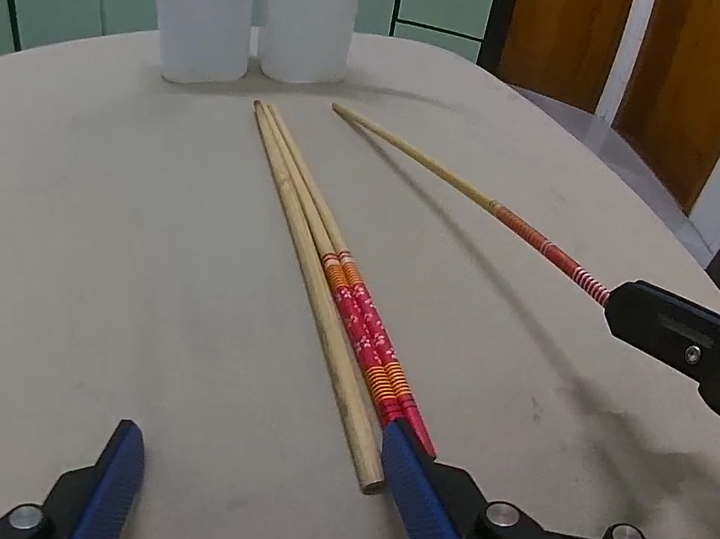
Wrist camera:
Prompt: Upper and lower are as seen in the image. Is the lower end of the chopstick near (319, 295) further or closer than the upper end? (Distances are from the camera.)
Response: Closer.

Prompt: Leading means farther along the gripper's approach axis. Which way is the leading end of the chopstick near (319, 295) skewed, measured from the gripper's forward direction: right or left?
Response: Left.

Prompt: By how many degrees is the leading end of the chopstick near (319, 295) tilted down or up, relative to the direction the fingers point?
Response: Up by 33°.

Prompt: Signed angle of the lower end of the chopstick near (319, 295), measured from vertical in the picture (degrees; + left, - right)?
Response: -17

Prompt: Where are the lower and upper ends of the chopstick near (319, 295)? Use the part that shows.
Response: (375, 492) and (256, 101)

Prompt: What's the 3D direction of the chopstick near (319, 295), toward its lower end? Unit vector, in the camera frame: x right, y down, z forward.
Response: x=0.28, y=0.69, z=-0.67

